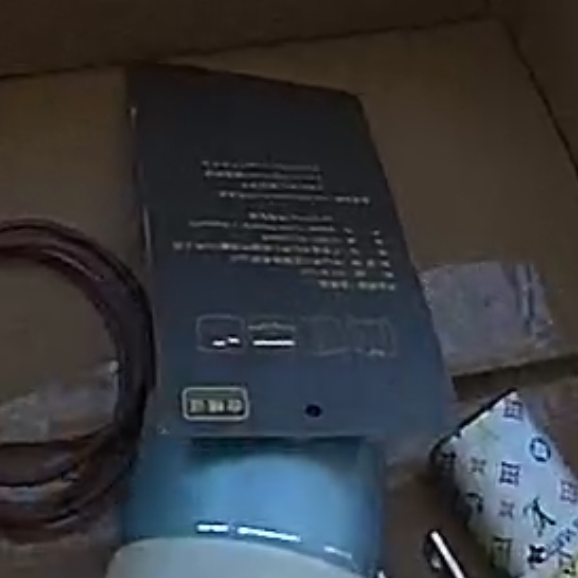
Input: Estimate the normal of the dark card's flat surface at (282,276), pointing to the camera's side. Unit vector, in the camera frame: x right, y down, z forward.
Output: x=0.15, y=-0.75, z=-0.65
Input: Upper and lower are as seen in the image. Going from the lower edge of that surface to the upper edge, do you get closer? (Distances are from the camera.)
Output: no
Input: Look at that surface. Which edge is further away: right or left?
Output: right
